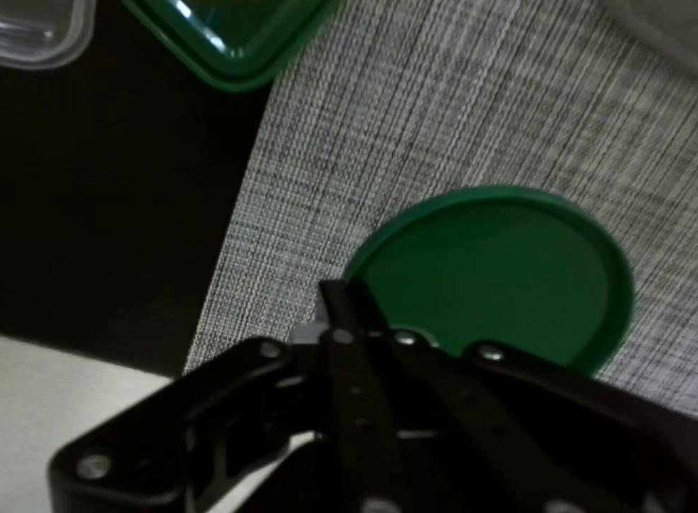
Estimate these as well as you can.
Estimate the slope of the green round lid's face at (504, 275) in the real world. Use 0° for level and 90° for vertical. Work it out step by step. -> Normal (right, down, forward): [0.10, 0.58, -0.81]
Up: [0.18, 0.42, -0.89]
Result: 11 deg.
